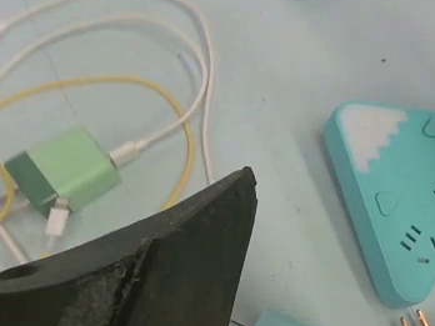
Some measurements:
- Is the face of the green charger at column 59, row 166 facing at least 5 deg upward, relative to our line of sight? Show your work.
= Normal (right, down, forward): x=-0.08, y=-0.45, z=-0.89
Result: Yes
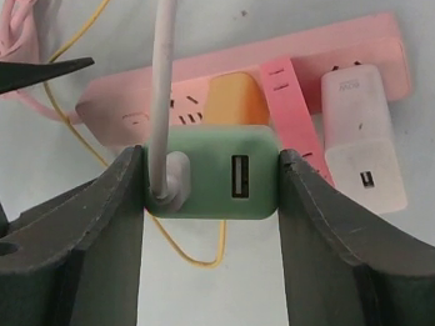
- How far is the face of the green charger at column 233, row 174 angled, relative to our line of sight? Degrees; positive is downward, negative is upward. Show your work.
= Normal (right, down, forward): x=0.02, y=-0.02, z=-1.00
Result: 0
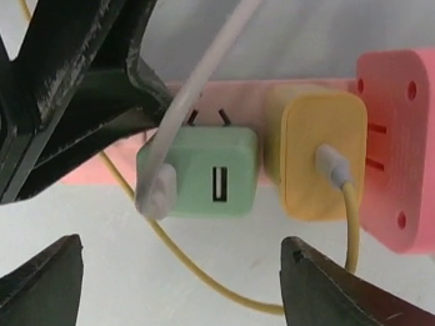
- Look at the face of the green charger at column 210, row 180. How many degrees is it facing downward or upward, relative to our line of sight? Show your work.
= Normal (right, down, forward): x=-0.05, y=0.15, z=-0.99
Result: Downward by 11 deg
